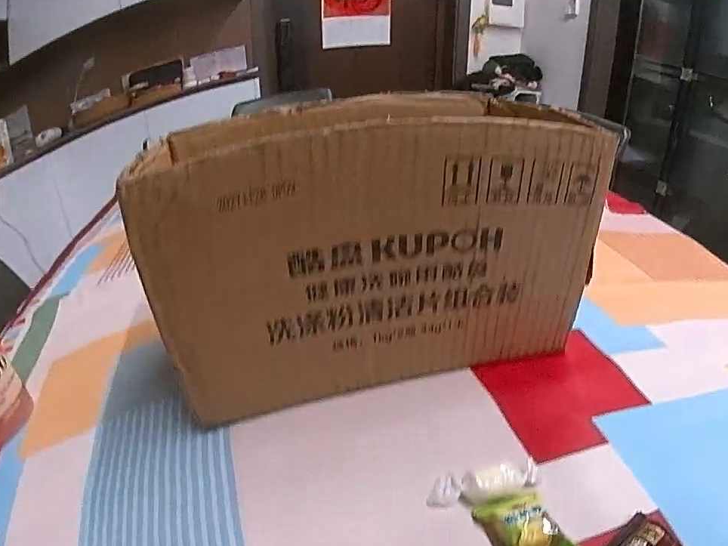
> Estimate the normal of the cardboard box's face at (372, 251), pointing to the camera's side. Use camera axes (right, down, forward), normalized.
x=0.21, y=0.45, z=-0.87
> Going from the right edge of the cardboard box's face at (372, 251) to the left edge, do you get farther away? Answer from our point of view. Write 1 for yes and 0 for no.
0
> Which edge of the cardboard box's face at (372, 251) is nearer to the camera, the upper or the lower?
Upper.
